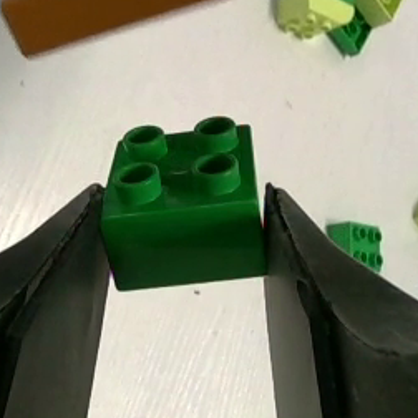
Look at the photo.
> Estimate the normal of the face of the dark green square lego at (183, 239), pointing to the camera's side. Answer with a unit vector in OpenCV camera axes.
[-0.01, 0.55, -0.83]
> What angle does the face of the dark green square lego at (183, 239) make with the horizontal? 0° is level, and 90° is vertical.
55 degrees.
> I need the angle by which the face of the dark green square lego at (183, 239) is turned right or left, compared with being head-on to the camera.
Left by 3 degrees.
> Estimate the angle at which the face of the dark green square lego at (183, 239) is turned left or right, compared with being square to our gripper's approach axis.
0 degrees.
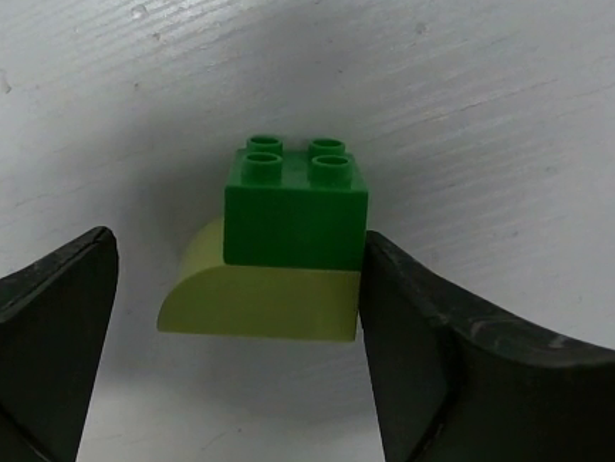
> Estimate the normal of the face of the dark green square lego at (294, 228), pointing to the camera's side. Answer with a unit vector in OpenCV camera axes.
[0.04, 0.39, -0.92]
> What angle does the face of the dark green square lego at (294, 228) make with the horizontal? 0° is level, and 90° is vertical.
0 degrees.
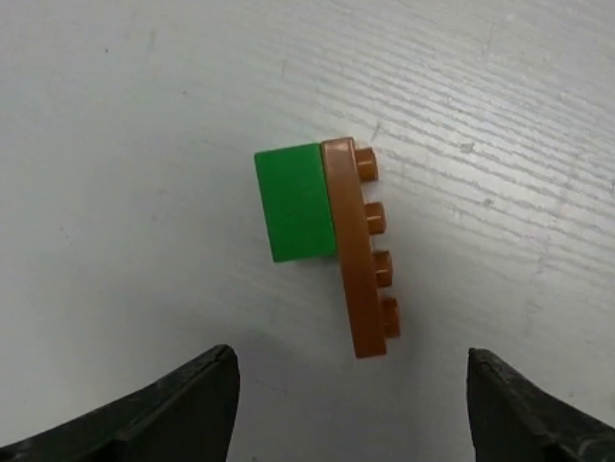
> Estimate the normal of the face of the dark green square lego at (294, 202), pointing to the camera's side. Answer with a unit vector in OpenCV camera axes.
[-0.18, 0.07, -0.98]
